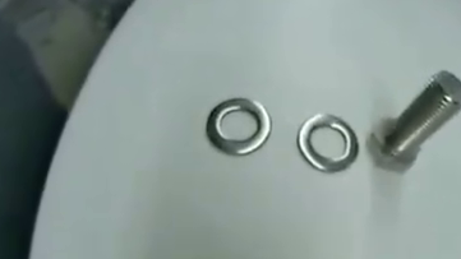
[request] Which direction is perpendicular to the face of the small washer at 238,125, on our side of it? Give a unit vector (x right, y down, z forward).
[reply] x=-0.07, y=-0.50, z=-0.86
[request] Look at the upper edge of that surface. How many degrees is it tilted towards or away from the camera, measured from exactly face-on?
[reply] away from the camera by 31 degrees
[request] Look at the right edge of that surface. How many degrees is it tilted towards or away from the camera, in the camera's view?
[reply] towards the camera by 3 degrees
